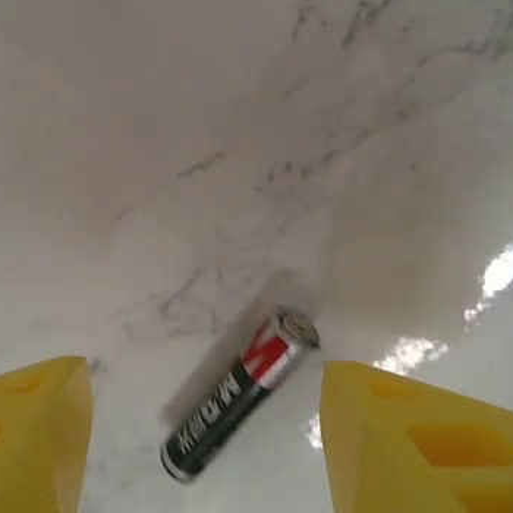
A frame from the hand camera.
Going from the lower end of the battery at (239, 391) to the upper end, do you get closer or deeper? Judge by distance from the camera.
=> closer
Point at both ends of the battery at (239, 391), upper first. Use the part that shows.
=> (305, 316) and (168, 472)
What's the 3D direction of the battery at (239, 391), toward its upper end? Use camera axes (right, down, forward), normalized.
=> [0.58, -0.72, -0.39]
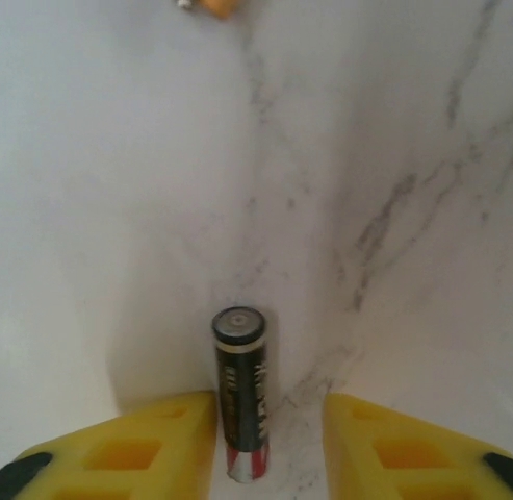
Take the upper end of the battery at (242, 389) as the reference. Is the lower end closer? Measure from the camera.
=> no
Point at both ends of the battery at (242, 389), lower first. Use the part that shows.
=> (248, 482) and (237, 306)
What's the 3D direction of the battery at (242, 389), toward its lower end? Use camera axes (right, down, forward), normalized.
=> [0.03, 0.89, 0.46]
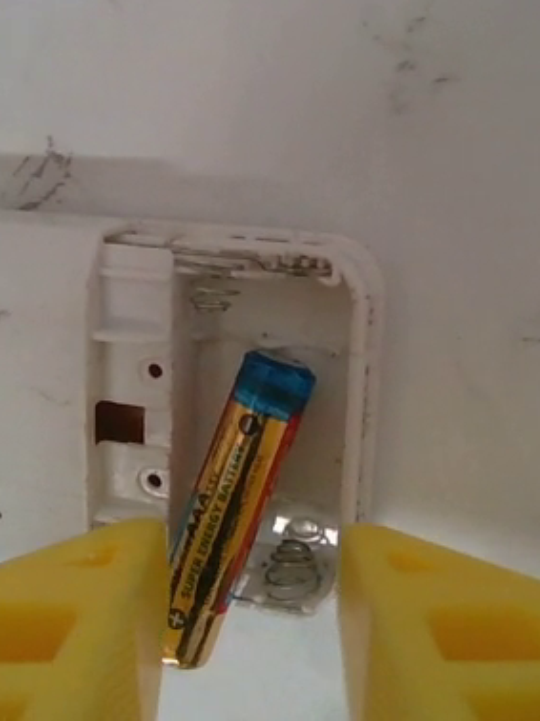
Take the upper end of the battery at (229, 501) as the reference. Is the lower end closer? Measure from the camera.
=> no
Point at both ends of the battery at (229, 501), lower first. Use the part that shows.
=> (175, 665) and (277, 355)
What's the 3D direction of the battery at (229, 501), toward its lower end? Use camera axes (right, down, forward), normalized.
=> [-0.31, 0.93, 0.21]
